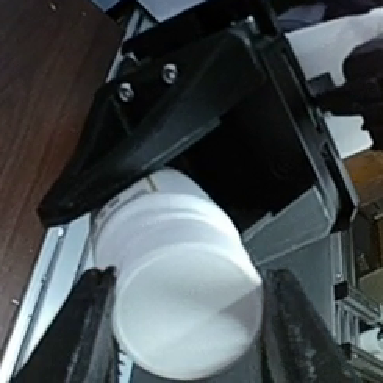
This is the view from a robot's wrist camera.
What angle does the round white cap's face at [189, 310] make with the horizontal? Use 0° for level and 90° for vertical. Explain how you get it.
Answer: Normal (right, down, forward): (0.06, 0.23, -0.97)
Up: (0.73, -0.35, -0.59)
Result: 58 deg
